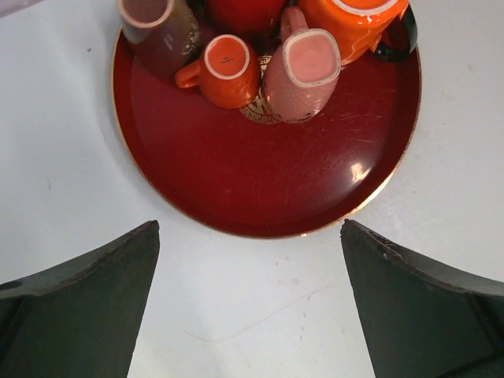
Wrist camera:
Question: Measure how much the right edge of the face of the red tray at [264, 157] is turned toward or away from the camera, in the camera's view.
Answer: away from the camera by 3 deg

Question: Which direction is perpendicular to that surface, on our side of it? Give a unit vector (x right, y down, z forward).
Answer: (0.02, 0.03, -1.00)

